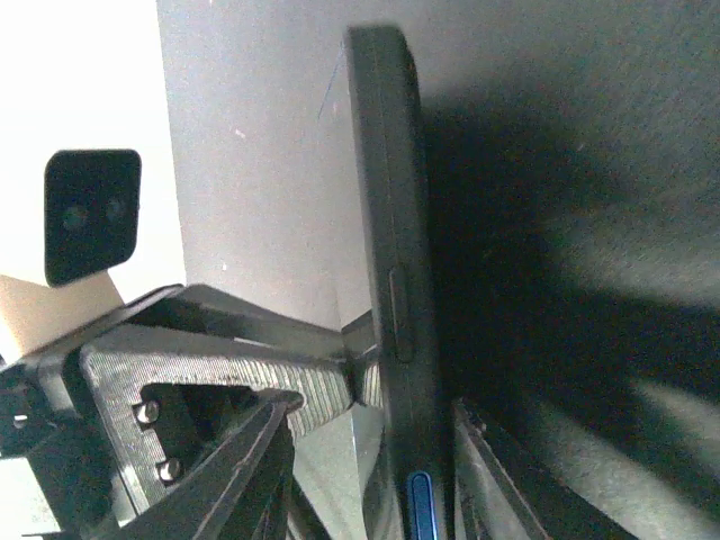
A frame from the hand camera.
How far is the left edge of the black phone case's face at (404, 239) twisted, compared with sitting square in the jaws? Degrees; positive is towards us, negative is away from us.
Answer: 0
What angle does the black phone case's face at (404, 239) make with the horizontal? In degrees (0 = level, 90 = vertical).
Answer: 60°
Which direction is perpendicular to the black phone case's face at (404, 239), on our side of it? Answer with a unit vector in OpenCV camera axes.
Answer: x=-0.01, y=0.09, z=-1.00
